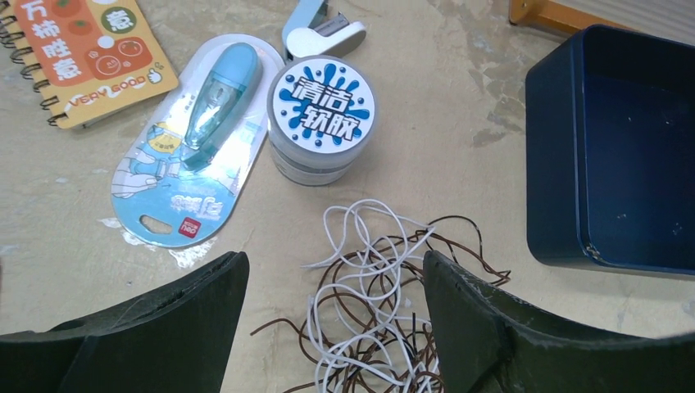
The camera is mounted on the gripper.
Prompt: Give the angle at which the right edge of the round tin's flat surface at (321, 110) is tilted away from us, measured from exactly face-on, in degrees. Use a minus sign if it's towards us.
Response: 6

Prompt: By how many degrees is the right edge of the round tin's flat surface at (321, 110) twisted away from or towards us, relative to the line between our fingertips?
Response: 10 degrees away from us

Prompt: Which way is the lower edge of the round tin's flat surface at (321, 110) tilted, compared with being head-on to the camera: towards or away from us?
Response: towards us

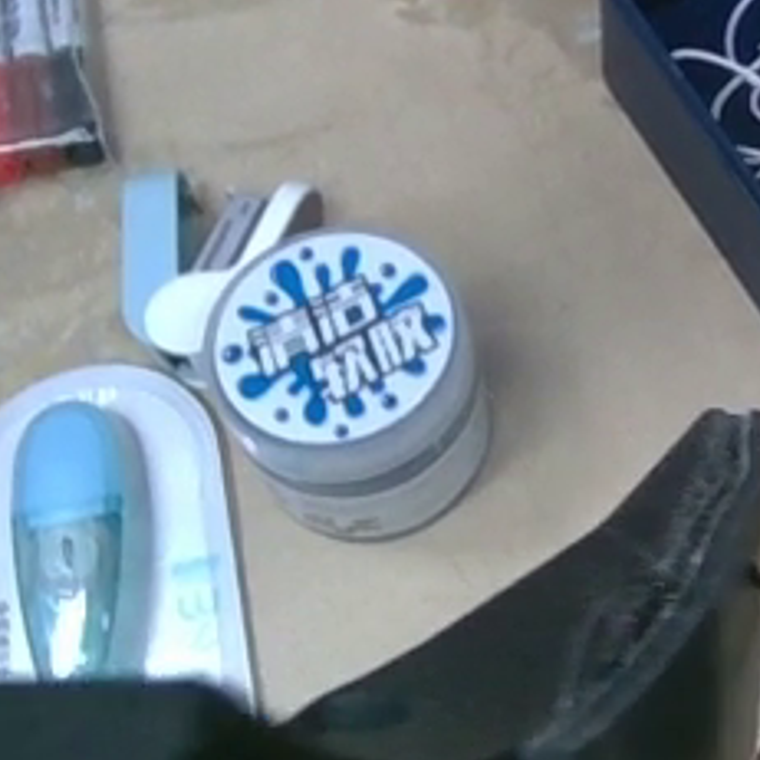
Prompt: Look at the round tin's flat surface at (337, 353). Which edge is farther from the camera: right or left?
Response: the left edge

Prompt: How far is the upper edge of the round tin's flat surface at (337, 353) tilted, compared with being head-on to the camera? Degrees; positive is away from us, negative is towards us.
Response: 24

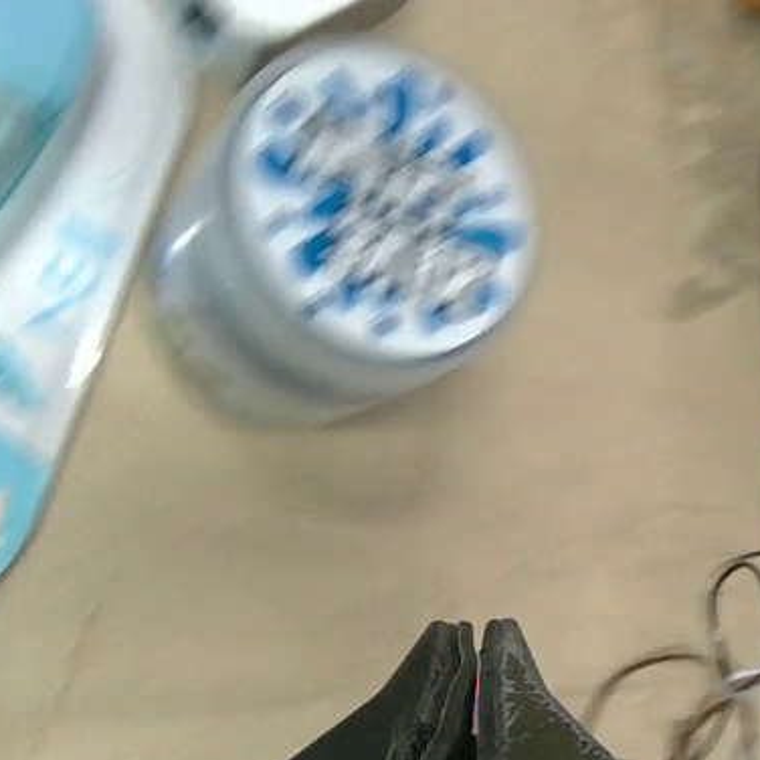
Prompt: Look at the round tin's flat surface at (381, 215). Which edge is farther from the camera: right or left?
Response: the right edge

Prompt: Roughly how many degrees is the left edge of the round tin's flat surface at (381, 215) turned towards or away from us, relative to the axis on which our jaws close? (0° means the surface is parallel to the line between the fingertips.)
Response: 32 degrees towards us

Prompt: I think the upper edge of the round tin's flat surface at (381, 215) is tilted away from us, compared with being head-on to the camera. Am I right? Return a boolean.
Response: true

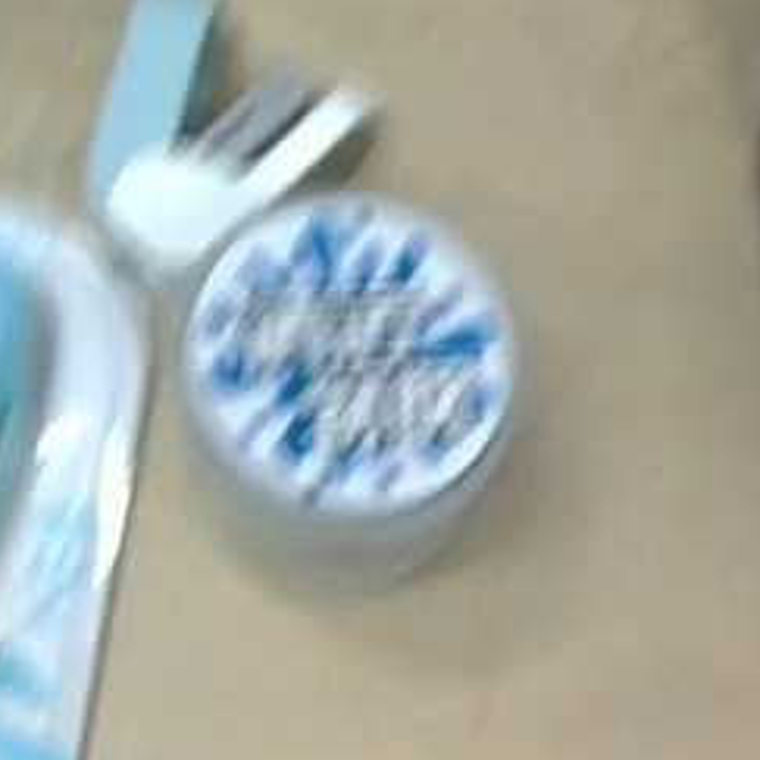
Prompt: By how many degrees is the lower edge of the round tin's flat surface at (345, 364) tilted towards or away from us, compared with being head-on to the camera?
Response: 19 degrees towards us

